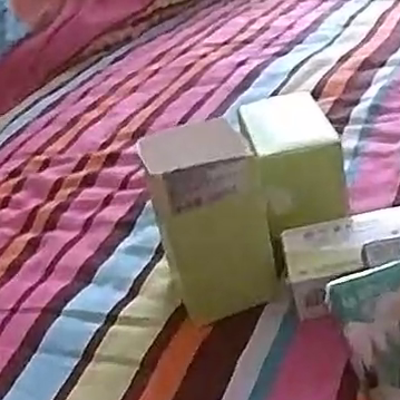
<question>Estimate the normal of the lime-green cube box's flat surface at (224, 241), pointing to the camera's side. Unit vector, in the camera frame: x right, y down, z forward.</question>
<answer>x=0.25, y=0.39, z=-0.88</answer>
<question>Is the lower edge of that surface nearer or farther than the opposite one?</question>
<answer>farther</answer>
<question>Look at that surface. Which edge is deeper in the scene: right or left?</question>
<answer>right</answer>
